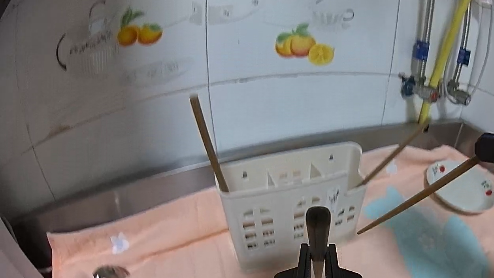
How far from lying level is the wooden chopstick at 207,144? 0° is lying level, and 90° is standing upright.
81 deg.

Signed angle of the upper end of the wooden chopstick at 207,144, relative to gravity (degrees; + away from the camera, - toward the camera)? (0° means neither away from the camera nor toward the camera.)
-4

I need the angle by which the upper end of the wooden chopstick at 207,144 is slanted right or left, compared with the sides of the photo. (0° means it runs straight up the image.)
19 deg left.

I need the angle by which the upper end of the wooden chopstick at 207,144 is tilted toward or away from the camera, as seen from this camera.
29 deg toward.

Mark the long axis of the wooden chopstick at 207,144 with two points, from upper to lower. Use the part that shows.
192,94 and 226,192

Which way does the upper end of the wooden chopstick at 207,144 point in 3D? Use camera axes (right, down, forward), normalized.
(-0.22, -0.84, -0.49)

